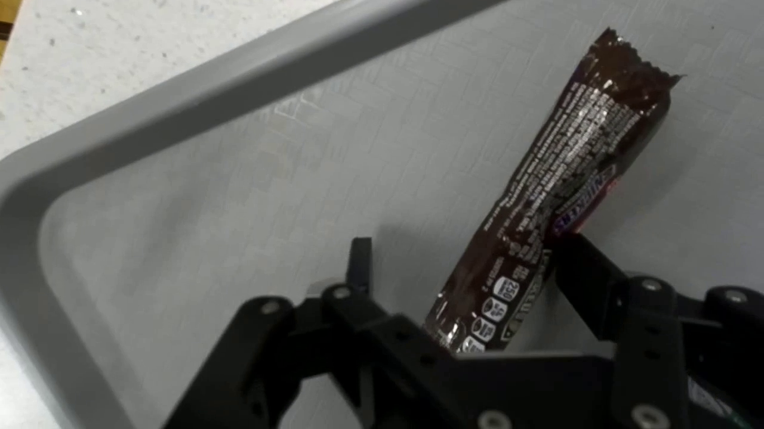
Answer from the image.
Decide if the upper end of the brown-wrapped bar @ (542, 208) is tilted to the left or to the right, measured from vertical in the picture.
to the right

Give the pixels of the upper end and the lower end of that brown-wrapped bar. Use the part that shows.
(646, 44) and (452, 351)

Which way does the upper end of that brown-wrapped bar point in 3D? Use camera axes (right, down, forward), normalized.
[0.45, -0.85, -0.26]

